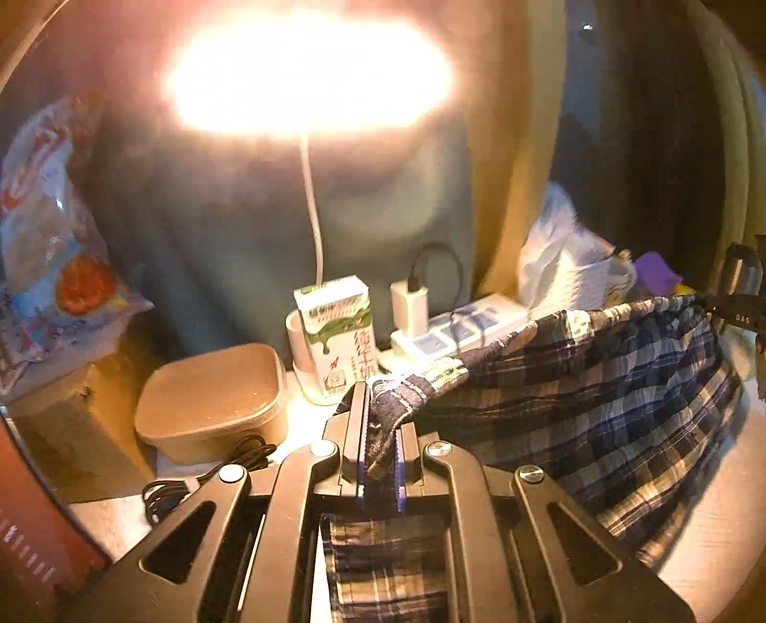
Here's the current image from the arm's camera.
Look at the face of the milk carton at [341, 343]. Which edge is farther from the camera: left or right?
Right
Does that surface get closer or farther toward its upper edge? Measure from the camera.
Closer
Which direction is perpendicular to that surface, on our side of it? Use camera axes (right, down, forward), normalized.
(0.40, 0.40, -0.82)
